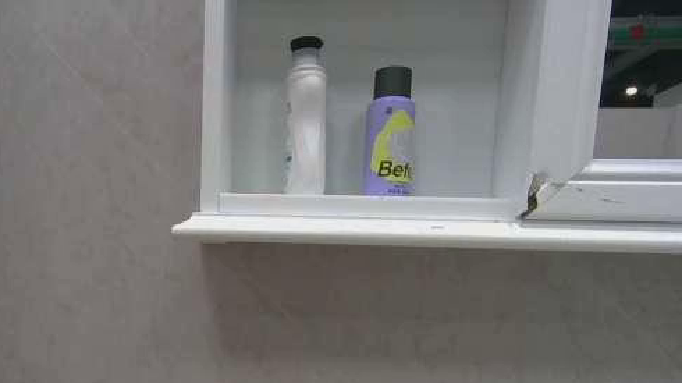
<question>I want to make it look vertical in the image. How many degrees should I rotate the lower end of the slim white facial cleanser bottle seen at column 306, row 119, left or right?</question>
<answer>turn it right by 1°</answer>
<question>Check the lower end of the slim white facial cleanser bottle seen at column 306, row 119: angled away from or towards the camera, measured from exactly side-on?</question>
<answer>towards</answer>
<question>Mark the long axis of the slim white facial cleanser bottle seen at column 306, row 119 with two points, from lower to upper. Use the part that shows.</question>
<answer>column 304, row 194 and column 308, row 36</answer>
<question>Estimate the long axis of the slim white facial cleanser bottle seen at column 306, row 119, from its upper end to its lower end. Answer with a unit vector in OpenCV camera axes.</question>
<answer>(-0.01, 0.99, -0.14)</answer>
